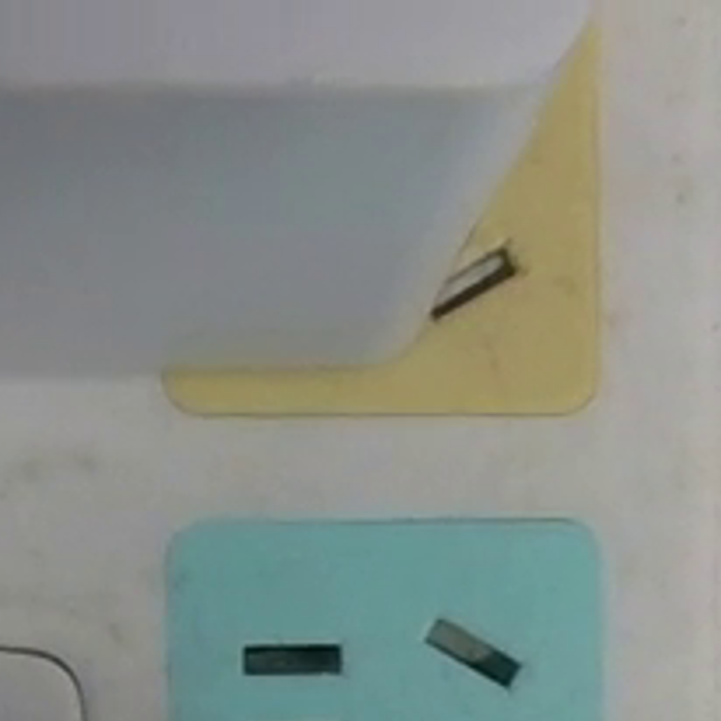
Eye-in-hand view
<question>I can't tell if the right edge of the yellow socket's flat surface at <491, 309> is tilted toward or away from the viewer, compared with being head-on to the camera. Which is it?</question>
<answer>Away</answer>
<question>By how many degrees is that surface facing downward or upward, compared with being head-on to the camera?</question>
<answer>Up by 14 degrees</answer>
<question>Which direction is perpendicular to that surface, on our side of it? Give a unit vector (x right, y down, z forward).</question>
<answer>[0.14, -0.21, -0.97]</answer>
